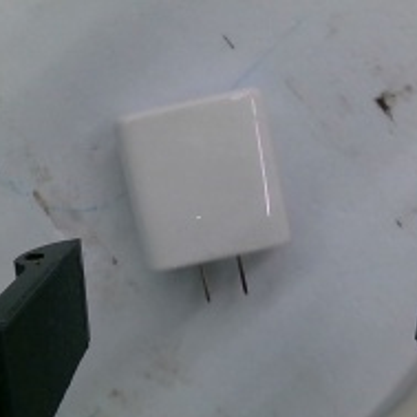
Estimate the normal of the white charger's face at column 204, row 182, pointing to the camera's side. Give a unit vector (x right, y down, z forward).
x=0.00, y=0.05, z=-1.00
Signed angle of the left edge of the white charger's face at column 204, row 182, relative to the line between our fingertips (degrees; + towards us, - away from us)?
0
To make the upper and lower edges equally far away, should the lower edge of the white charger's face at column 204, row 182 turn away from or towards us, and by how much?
0°
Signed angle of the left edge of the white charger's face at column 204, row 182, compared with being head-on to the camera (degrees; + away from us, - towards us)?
1
